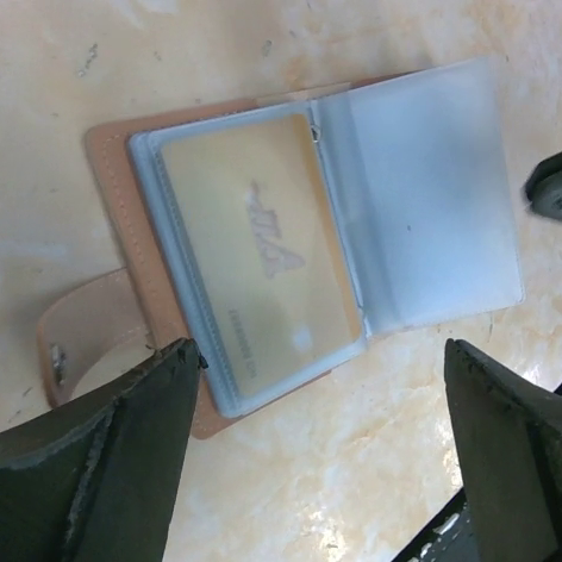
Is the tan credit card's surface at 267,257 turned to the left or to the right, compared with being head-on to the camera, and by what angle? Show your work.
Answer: Normal (right, down, forward): x=0.50, y=-0.02, z=-0.87
Result: To the right by 29°.
